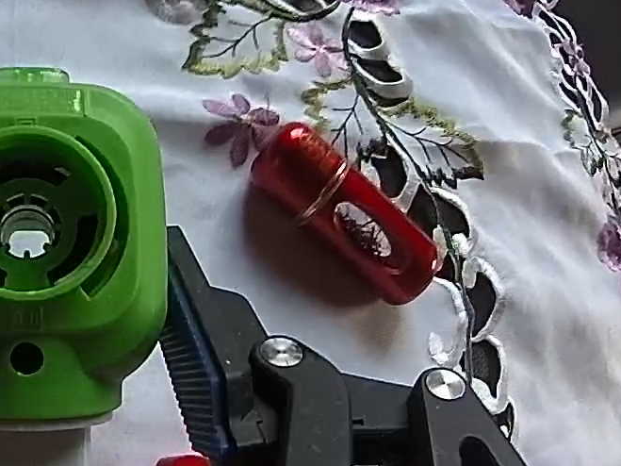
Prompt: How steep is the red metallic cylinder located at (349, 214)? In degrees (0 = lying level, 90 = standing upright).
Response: 1 degree

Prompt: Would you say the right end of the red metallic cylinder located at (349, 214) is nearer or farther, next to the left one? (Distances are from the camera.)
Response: farther

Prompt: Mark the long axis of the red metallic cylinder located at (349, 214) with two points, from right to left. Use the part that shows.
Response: (428, 285) and (266, 144)

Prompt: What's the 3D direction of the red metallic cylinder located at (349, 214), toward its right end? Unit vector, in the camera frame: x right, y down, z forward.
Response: x=0.75, y=0.63, z=0.20

